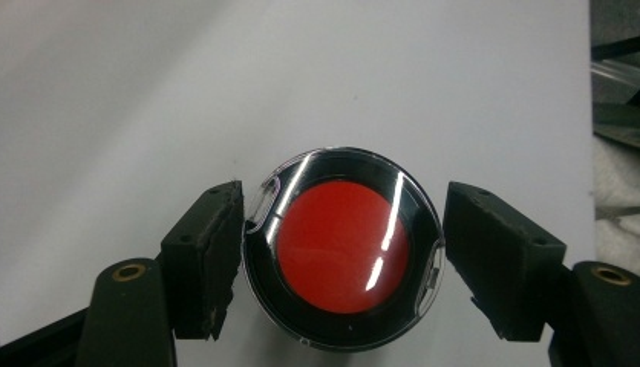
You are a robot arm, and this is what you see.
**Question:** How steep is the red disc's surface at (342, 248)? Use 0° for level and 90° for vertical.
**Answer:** 5°.

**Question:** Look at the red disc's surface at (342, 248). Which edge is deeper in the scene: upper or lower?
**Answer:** Upper.

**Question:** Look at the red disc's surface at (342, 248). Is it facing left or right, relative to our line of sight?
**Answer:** Right.

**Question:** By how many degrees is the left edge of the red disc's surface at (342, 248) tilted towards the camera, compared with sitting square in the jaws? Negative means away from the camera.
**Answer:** 5

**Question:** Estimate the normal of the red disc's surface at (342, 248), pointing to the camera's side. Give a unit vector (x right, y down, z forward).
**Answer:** (0.10, -0.34, -0.93)

